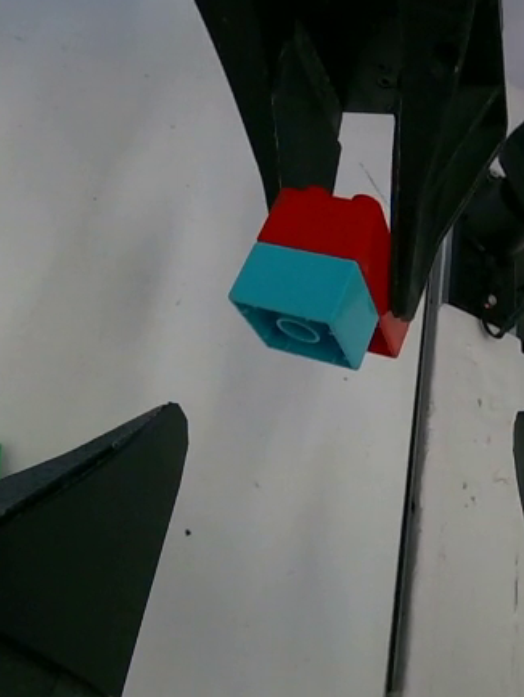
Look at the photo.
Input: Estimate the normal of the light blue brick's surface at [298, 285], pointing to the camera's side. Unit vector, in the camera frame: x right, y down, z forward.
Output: x=-0.32, y=-0.44, z=-0.84
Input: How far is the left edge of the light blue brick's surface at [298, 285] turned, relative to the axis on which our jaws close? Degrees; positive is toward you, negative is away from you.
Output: -10
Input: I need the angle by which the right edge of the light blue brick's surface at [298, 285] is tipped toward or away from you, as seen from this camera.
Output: toward by 19°
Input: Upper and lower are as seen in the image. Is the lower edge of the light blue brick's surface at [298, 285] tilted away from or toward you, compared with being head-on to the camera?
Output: toward
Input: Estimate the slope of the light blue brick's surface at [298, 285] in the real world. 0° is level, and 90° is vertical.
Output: 39°
